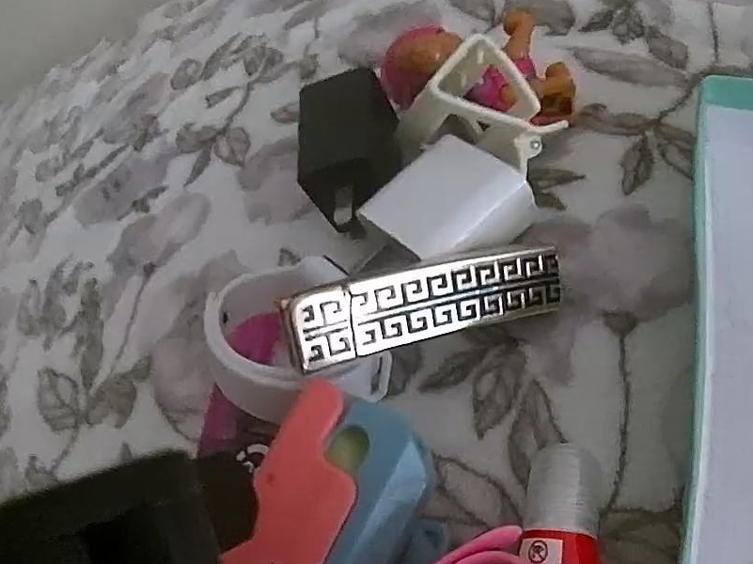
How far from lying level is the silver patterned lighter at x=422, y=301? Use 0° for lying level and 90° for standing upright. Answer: 27 deg
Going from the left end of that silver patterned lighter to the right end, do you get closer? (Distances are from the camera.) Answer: no
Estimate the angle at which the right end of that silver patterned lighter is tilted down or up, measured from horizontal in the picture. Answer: up by 14 deg
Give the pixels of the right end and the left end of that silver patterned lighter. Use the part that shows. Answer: x=560, y=271 and x=287, y=339
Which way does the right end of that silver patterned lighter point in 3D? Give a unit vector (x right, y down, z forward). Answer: x=0.93, y=-0.23, z=0.28
